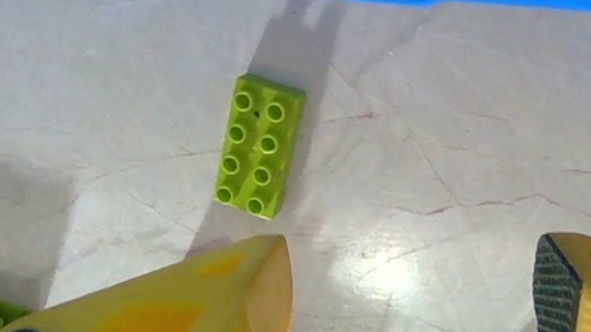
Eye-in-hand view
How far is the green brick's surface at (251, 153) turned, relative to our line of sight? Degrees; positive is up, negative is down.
-22
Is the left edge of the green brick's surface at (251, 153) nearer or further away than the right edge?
further away
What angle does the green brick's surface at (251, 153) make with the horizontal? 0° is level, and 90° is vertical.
2°
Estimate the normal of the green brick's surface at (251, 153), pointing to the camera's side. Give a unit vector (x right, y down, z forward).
(-0.35, 0.36, -0.87)
